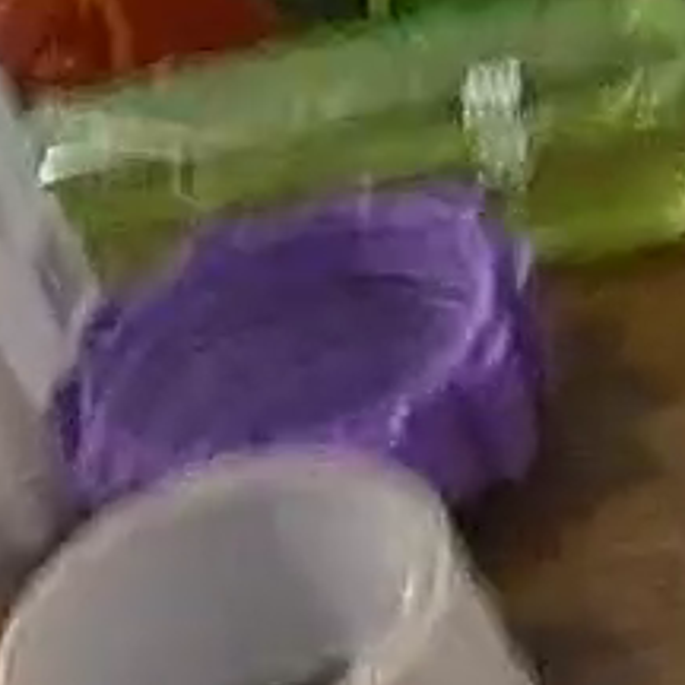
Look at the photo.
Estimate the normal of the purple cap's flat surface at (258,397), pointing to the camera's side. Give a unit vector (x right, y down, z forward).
(-0.31, -0.78, -0.55)
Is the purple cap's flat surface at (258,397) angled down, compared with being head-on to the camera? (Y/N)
N
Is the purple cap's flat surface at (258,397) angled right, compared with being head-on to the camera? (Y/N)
N
